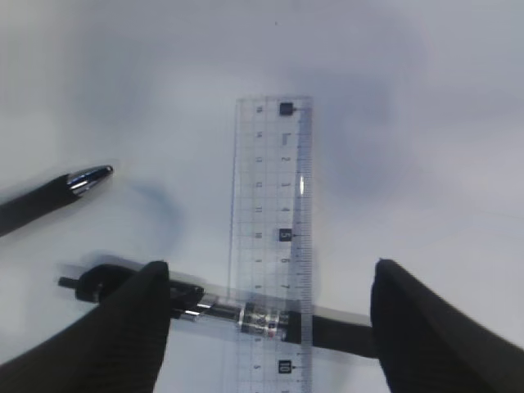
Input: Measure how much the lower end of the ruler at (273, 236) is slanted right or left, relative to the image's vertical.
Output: Right by 2°
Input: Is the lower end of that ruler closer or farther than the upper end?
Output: Farther
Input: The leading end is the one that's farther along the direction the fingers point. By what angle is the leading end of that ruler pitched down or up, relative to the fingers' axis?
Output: Up by 73°
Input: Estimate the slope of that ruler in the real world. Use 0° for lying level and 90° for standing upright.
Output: 1°
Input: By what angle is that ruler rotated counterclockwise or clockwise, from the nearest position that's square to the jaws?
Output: Counterclockwise by 3°
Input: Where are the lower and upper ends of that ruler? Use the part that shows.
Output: (279, 392) and (267, 96)
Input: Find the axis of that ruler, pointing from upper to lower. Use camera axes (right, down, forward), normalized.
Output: [0.04, 0.99, 0.10]
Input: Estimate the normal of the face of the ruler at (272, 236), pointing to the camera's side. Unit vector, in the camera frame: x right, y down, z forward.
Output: [-0.05, 0.11, -0.99]
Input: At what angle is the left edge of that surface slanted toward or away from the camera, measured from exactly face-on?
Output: Away by 2°
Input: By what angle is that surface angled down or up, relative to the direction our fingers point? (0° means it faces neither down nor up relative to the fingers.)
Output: Up by 16°
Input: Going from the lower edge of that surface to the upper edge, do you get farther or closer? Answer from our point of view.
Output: Closer
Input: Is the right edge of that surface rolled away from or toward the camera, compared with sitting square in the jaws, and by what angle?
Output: Toward by 3°
